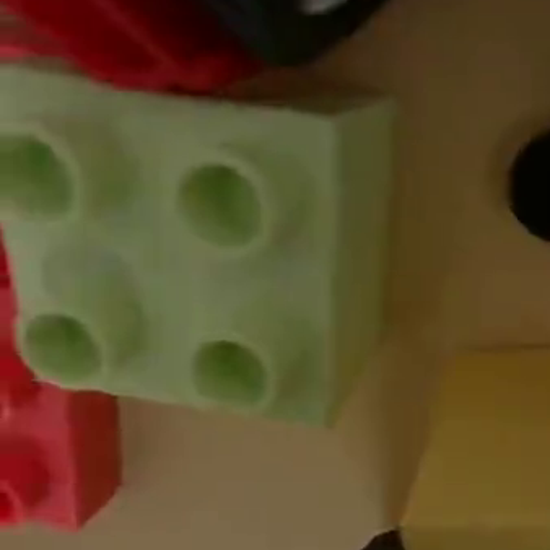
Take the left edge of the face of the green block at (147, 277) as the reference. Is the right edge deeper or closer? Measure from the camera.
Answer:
closer
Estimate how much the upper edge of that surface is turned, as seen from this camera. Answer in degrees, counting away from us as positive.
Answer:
-21
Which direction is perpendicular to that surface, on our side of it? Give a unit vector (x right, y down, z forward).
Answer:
x=-0.38, y=0.30, z=-0.88
